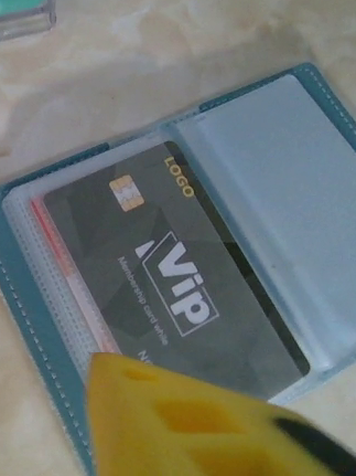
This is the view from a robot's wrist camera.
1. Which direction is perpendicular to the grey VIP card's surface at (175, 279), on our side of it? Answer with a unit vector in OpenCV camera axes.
x=0.46, y=-0.25, z=-0.85
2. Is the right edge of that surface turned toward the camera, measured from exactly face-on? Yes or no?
No
